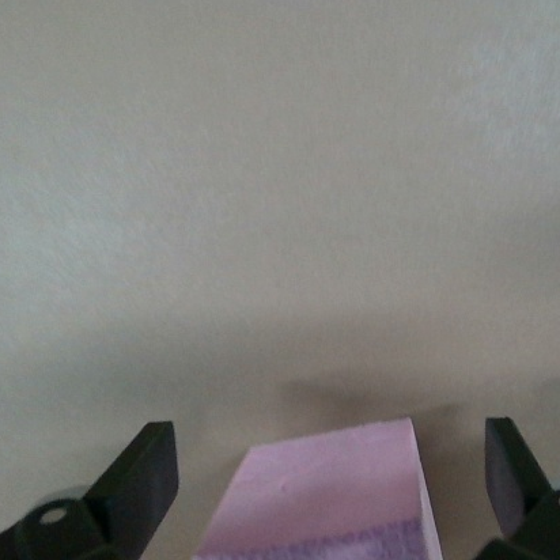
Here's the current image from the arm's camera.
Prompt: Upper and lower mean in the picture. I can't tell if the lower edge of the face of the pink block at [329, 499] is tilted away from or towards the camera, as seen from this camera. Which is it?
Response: towards

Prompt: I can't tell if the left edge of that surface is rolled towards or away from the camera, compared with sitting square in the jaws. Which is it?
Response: away

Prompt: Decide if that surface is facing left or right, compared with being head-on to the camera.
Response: left

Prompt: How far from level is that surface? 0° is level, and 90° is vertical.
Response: 89°

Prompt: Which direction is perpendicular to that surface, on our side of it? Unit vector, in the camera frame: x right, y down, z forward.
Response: (-0.17, -0.98, -0.09)

